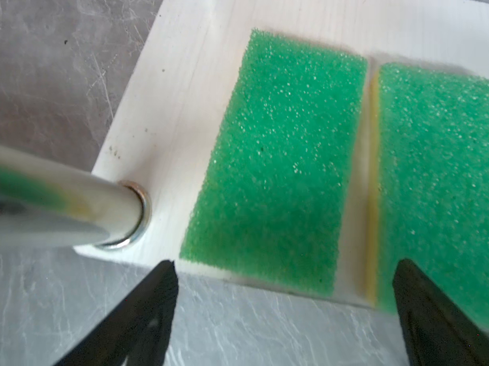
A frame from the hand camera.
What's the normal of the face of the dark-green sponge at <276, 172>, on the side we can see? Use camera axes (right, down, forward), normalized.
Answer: (-0.08, -0.14, -0.99)
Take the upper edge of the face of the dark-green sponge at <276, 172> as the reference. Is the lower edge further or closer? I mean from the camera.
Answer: closer
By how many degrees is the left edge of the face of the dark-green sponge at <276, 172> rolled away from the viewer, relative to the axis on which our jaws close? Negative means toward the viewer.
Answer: -4
